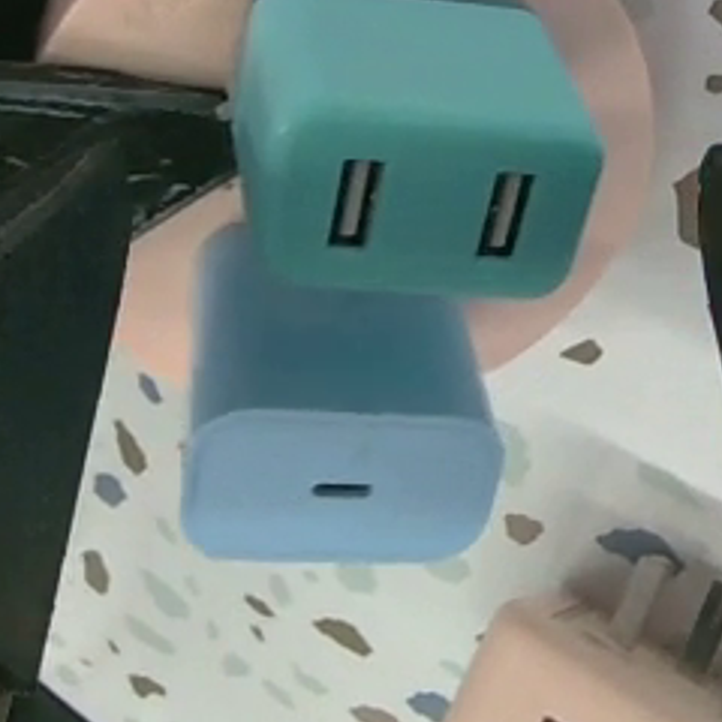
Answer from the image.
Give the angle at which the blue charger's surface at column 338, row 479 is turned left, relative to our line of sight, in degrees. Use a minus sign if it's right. -8
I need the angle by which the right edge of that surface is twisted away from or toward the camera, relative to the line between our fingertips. 9° away
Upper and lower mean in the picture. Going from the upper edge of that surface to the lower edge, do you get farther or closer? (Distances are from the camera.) farther
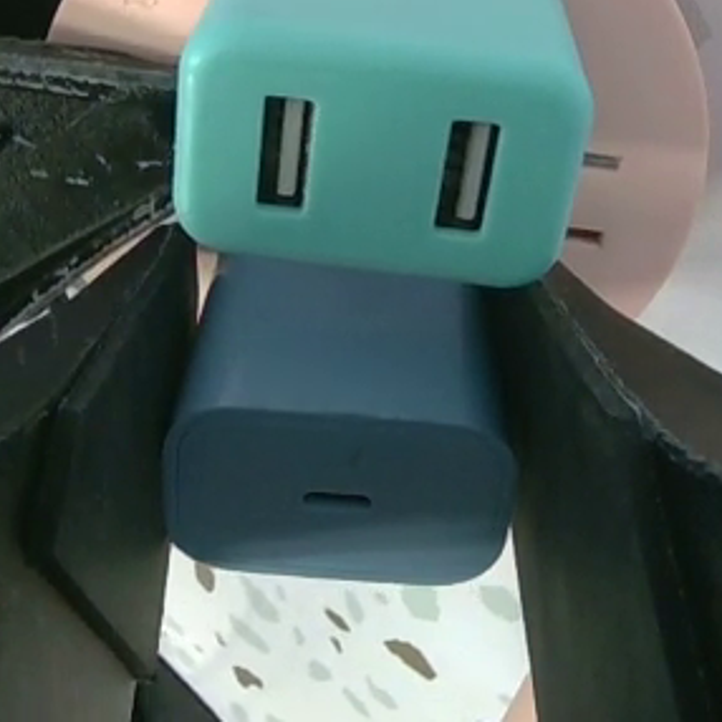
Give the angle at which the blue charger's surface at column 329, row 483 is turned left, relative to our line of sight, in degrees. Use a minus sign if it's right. 2
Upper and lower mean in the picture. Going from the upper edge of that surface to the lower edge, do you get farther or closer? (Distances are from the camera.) farther
